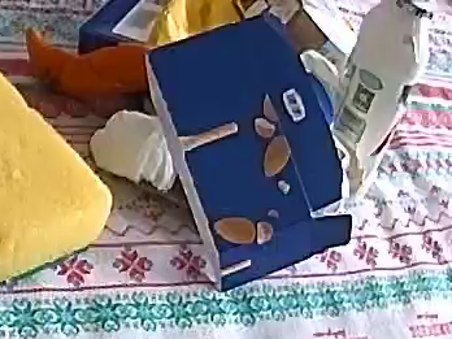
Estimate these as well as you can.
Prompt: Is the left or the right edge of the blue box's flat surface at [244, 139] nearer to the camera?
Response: the left edge

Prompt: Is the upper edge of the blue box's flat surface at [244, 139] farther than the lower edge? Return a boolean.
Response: true

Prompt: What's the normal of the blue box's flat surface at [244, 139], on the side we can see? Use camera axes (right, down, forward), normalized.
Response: x=0.23, y=-0.27, z=-0.94

